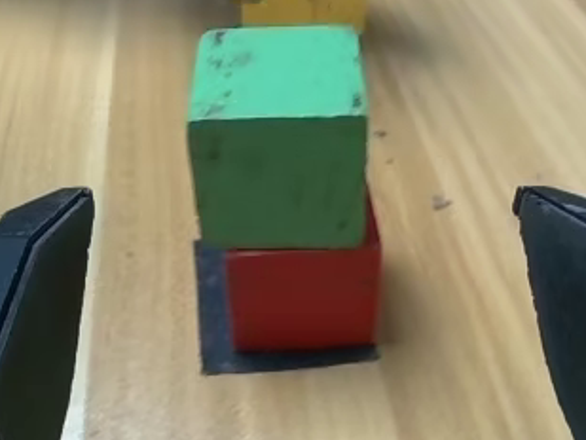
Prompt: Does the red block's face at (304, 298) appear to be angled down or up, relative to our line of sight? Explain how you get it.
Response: Normal (right, down, forward): x=0.07, y=0.65, z=-0.76
Result: down

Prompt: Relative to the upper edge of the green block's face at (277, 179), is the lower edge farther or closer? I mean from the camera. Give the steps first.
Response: Normal (right, down, forward): x=0.05, y=0.66, z=-0.75
Result: farther

